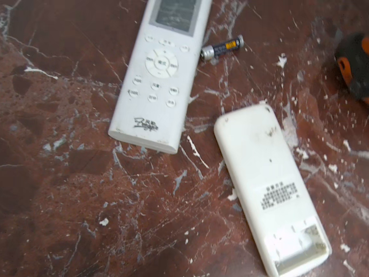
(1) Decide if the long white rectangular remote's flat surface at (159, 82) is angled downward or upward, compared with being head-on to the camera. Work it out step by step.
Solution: Normal (right, down, forward): (0.07, -0.41, -0.91)
Result: Up
